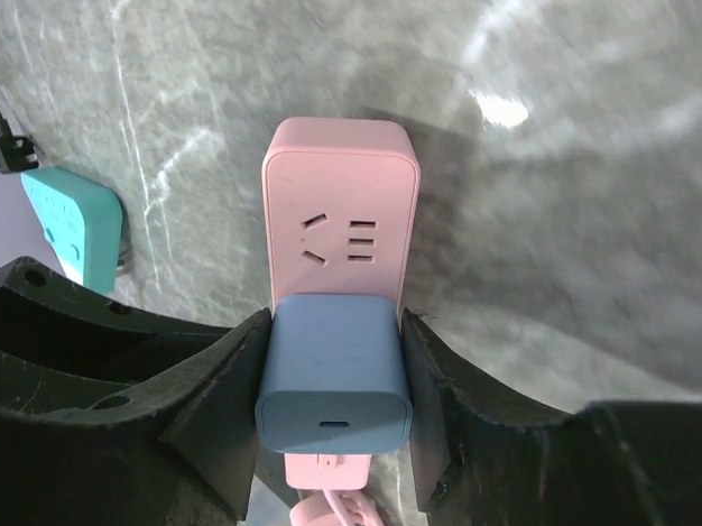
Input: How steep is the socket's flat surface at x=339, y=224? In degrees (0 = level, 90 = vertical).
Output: 40°
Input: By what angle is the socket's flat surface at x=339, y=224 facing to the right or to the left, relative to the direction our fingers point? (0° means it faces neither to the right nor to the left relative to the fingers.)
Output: 0°
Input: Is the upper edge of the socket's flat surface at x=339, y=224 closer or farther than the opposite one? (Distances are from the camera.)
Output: closer
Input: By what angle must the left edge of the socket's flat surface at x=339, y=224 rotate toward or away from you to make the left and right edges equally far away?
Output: turn it toward me by 2°
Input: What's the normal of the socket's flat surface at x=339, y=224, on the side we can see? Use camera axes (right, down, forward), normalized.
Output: (-0.01, 0.59, -0.80)
